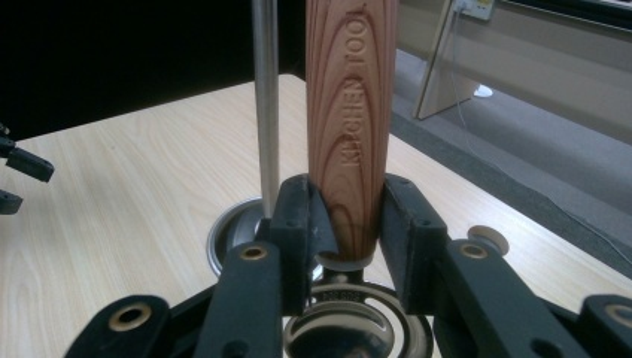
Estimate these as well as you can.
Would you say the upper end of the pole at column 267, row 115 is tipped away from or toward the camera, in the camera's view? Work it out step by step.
Ends: upper column 263, row 0; lower column 271, row 218
Axis, lower to upper (right, down, forward): (0.05, -0.79, -0.61)
Result: toward the camera

